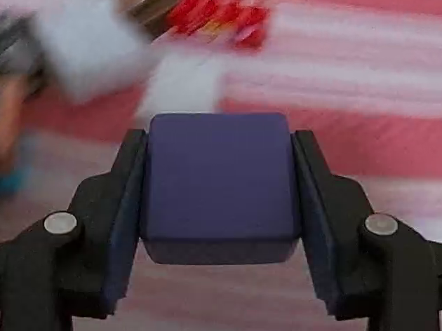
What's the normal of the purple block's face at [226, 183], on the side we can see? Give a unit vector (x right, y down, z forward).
(0.01, -0.41, -0.91)

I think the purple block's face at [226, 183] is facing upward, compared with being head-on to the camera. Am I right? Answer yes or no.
Yes.

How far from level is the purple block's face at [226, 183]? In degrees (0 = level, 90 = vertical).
17°.

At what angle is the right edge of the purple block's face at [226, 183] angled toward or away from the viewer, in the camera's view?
1° away.

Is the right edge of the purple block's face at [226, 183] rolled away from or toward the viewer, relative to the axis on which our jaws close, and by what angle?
0°.

